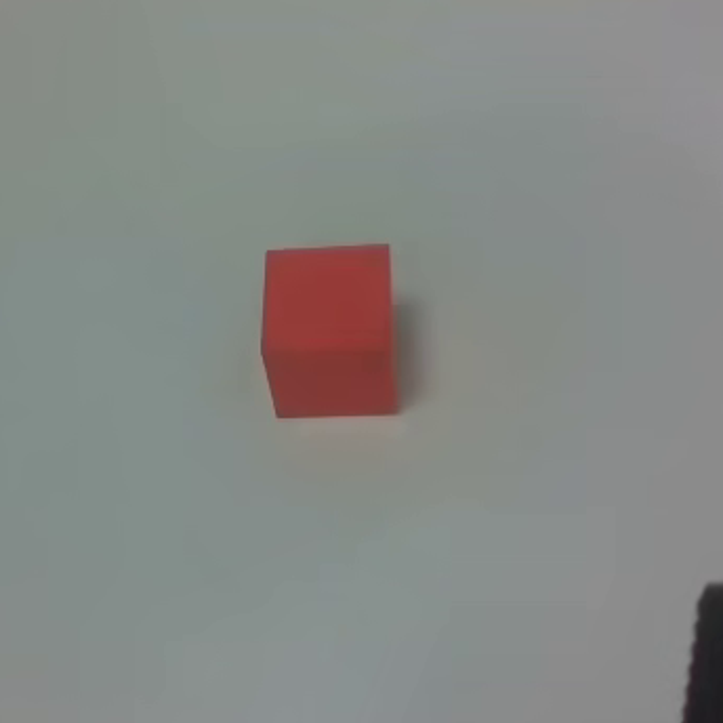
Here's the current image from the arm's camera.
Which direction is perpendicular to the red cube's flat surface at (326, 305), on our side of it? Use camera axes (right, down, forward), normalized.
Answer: x=-0.05, y=-0.58, z=-0.81
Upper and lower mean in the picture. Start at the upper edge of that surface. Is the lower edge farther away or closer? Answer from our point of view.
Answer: closer
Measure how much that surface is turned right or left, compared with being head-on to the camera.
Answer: left by 5°
